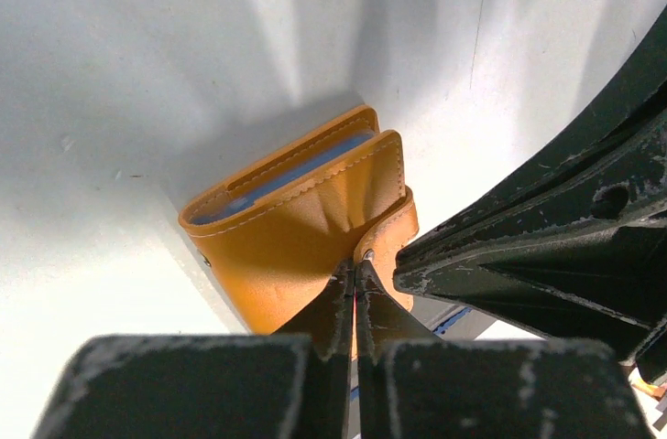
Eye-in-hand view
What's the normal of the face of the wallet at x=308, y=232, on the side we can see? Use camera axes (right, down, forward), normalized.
[0.55, 0.46, -0.70]
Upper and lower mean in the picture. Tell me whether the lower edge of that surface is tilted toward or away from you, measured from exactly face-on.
Away
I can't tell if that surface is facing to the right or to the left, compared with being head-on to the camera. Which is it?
Right
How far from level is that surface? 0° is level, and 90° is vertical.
3°
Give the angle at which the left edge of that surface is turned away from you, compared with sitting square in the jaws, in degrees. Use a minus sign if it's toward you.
-36
